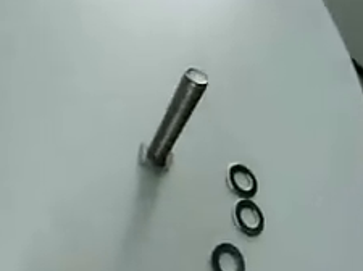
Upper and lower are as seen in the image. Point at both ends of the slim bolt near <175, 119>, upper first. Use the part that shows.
<200, 70> and <148, 168>
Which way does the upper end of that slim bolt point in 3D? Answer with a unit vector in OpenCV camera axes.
[0.36, -0.56, -0.75]
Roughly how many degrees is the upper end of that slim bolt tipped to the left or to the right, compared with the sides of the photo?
28 degrees right
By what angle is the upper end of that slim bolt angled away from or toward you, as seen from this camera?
48 degrees toward
